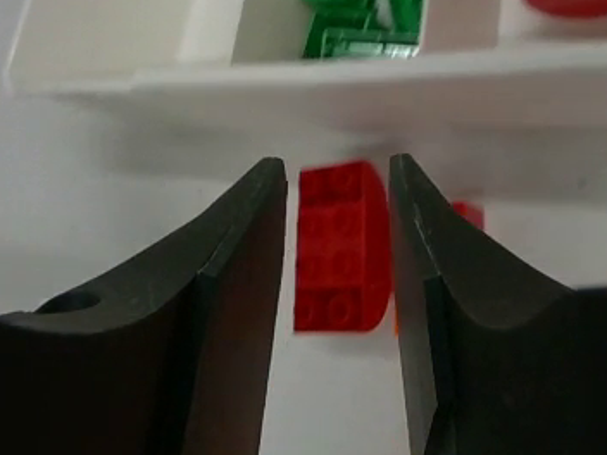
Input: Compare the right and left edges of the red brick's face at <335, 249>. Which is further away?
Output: The left edge.
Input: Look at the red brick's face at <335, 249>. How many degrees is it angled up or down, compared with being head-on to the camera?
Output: Up by 9 degrees.
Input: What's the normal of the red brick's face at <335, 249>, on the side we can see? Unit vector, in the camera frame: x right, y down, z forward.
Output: x=-0.57, y=-0.17, z=-0.81
